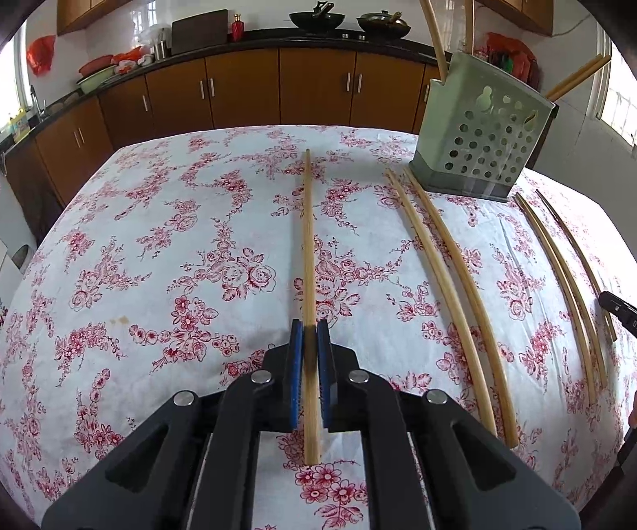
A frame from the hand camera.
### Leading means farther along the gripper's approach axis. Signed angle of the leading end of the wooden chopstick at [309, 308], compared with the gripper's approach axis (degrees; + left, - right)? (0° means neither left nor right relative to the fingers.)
1

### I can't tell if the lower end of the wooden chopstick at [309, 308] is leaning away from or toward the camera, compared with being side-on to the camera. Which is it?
toward

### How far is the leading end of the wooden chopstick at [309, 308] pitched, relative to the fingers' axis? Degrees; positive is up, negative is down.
36

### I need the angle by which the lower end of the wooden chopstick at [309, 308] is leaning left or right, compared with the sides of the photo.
right by 1°

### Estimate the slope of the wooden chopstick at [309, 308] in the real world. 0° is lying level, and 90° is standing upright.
0°

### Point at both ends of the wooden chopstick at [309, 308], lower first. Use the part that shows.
[311, 465] and [307, 149]

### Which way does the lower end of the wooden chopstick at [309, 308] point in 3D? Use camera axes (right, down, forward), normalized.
[0.03, 0.78, -0.62]

